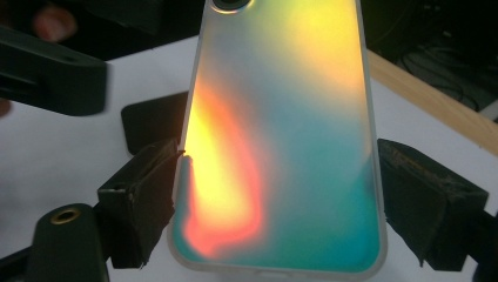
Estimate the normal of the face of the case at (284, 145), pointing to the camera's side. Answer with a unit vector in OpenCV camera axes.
(-0.06, -0.32, -0.95)
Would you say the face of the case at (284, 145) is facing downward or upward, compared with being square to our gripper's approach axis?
up
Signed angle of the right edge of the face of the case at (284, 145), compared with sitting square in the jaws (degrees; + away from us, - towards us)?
-4
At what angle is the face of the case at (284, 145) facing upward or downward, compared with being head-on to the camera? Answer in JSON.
{"direction": "up", "degrees": 18}
